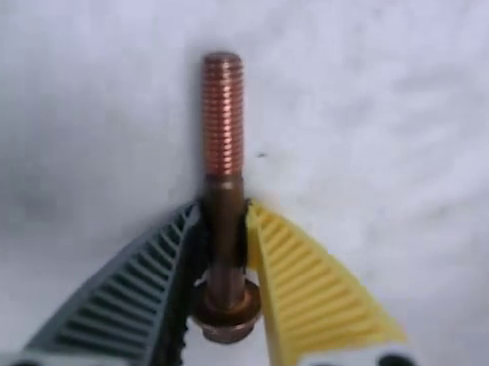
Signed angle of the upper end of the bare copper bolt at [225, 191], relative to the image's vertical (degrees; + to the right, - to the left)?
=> -2
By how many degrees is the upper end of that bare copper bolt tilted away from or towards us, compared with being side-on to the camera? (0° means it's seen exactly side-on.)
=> 29° towards
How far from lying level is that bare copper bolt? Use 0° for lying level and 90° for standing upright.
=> 8°
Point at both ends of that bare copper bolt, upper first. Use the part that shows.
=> [221, 52] and [229, 343]
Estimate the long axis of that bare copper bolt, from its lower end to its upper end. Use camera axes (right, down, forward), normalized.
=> [-0.01, -0.91, -0.42]
